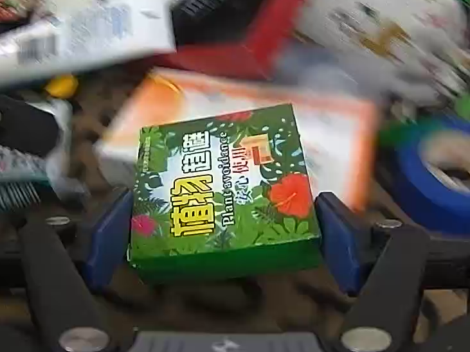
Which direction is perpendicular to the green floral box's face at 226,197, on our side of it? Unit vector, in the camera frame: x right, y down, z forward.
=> (-0.19, -0.60, -0.78)
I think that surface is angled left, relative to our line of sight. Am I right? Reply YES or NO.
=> YES
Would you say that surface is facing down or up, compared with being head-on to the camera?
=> Up
